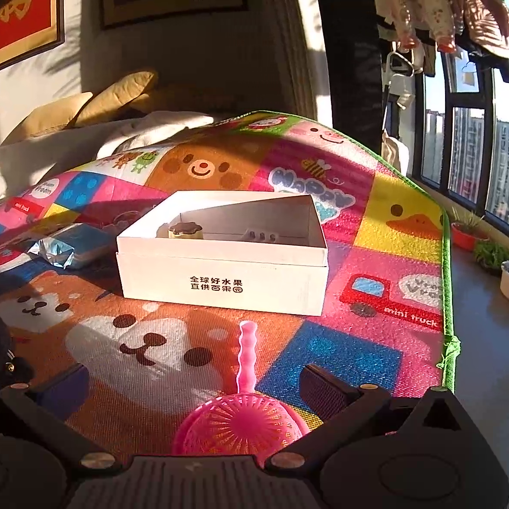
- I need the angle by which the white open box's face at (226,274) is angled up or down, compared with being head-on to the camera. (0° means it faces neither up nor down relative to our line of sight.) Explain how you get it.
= Normal (right, down, forward): x=-0.10, y=0.36, z=-0.93
Result: 25° down.
